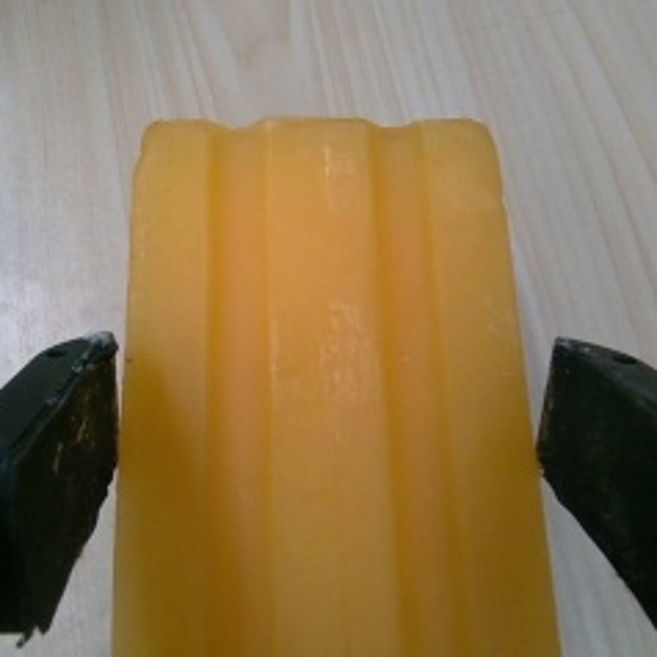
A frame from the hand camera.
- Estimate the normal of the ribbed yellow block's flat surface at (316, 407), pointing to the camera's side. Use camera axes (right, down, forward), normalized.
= x=0.06, y=-0.25, z=-0.97
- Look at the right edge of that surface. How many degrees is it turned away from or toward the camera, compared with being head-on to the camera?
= 2° away from the camera.
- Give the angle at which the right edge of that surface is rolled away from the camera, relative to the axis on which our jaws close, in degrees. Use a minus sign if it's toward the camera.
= -2
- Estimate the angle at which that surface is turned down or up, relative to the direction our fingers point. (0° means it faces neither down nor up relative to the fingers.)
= 33° up.
